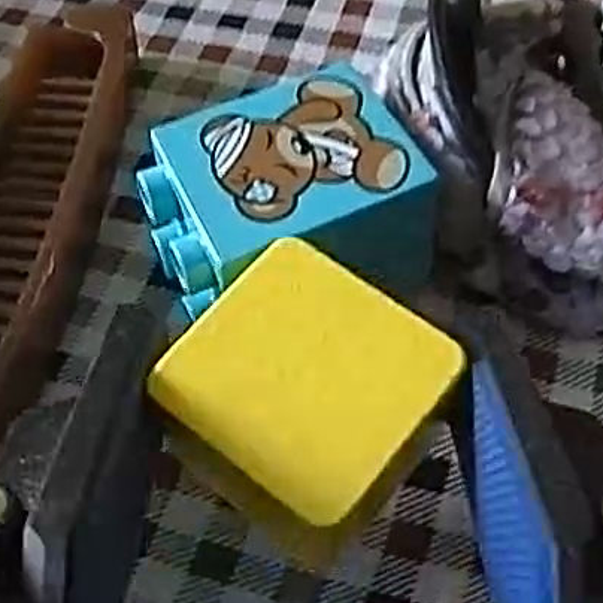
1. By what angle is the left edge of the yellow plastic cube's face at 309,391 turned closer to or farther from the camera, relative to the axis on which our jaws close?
farther from the camera by 1 deg
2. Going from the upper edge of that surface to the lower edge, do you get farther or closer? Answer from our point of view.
closer
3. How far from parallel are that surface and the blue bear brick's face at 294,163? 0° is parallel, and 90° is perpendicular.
7 deg
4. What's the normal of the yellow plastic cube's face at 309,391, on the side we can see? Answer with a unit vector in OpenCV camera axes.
(-0.01, -0.45, -0.89)
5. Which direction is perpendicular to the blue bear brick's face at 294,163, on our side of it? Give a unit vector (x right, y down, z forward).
(-0.03, -0.55, -0.83)
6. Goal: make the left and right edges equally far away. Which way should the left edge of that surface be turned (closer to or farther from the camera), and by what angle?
turn it closer to the camera by 3 deg
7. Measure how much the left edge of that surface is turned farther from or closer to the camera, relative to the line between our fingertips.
farther from the camera by 2 deg
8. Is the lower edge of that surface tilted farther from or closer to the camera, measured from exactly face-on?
closer to the camera
